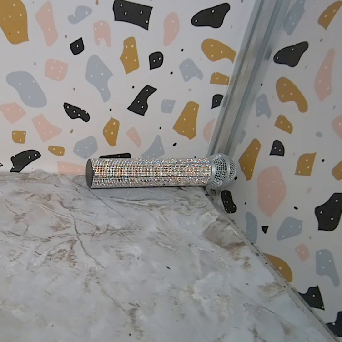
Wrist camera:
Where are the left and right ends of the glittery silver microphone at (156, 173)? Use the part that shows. (86, 174) and (235, 171)
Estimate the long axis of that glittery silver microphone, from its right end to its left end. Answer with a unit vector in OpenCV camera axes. [-0.87, -0.01, -0.49]
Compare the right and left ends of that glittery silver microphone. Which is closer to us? The left end.
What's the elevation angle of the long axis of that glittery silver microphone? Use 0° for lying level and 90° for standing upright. 0°.
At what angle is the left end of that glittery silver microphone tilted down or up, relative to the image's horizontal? Down by 1°.
